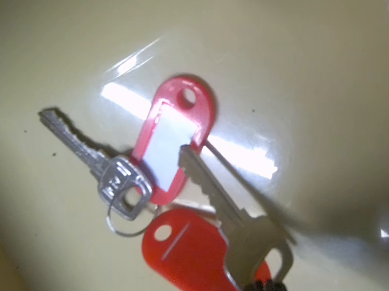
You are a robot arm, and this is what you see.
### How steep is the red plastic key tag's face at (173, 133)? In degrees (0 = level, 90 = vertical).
0 degrees.

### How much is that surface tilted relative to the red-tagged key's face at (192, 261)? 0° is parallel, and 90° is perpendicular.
17 degrees.

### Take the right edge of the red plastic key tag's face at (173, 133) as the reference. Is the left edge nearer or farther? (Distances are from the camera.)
Farther.

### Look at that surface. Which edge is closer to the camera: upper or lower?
The upper edge.

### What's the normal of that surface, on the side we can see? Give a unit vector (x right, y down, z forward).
x=-0.39, y=0.33, z=-0.86

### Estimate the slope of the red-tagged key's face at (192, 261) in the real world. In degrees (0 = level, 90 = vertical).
17 degrees.

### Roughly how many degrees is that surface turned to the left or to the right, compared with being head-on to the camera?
24 degrees to the left.

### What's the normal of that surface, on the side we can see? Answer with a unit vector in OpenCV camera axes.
x=-0.39, y=0.03, z=-0.92

